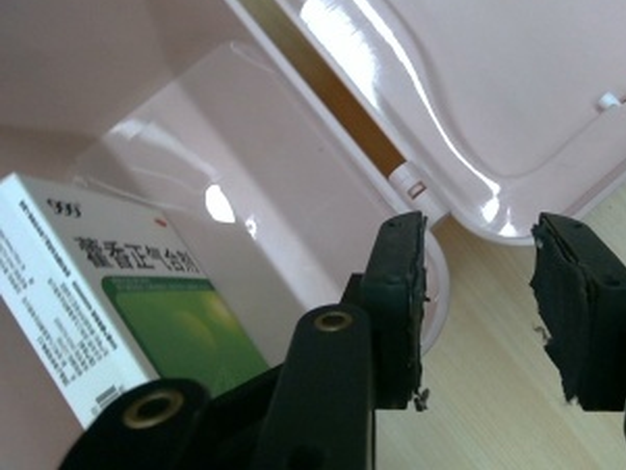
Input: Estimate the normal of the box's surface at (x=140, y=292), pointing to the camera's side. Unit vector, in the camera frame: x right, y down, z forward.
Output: (0.78, -0.61, -0.17)
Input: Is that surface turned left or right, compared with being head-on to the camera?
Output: Right
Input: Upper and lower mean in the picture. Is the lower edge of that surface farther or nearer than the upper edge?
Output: Nearer
